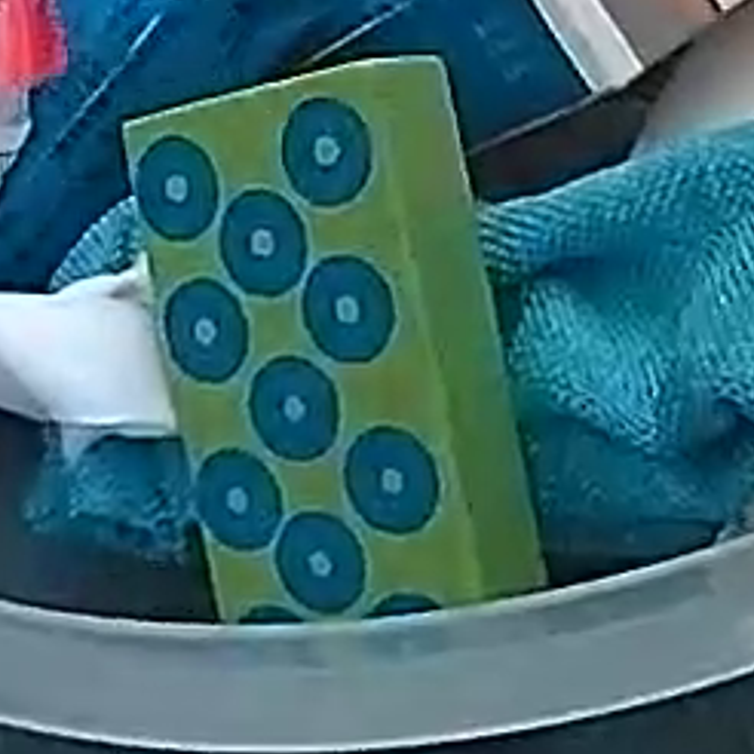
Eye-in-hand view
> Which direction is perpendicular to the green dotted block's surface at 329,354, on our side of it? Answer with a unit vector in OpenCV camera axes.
(-0.46, 0.18, -0.87)
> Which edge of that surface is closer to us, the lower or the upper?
upper
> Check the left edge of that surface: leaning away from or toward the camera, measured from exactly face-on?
away
